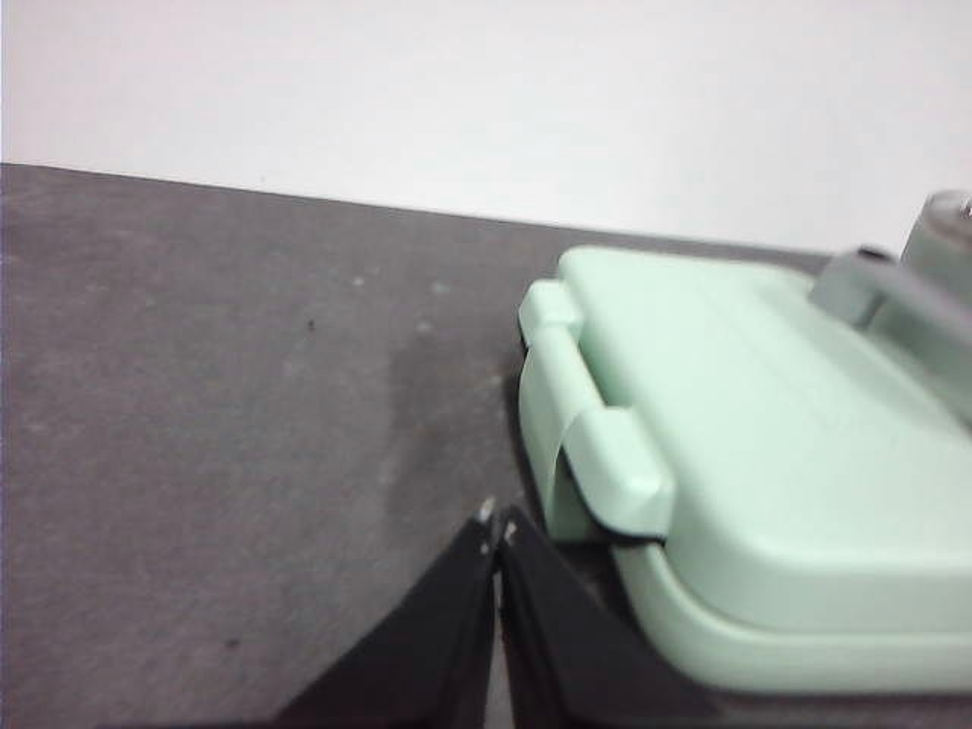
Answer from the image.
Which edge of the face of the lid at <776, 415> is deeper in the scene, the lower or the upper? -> The upper edge.
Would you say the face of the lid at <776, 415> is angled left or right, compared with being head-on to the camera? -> Right.
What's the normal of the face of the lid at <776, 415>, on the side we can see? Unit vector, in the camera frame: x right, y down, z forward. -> [0.12, -0.85, -0.51]
